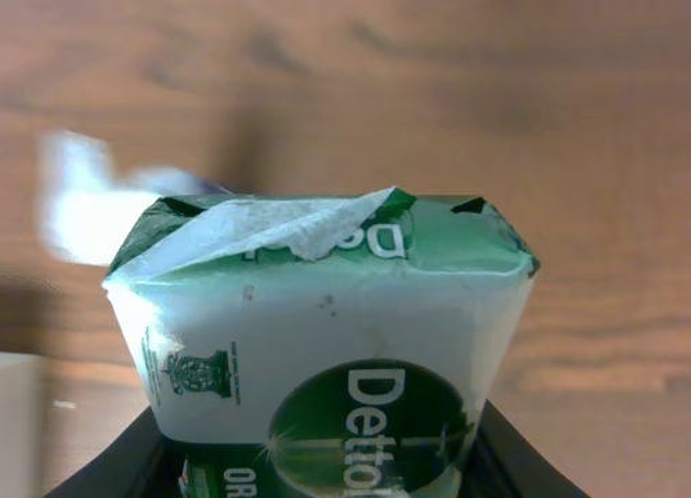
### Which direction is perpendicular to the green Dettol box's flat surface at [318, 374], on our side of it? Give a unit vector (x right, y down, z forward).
x=0.06, y=0.38, z=-0.92

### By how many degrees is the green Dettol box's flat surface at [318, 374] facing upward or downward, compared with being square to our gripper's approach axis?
2° up

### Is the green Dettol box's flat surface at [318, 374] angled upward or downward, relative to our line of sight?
down

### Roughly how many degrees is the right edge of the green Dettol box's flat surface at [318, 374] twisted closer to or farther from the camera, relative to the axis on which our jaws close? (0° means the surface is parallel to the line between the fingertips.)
2° farther

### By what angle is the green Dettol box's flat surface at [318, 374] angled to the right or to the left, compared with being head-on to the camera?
1° right

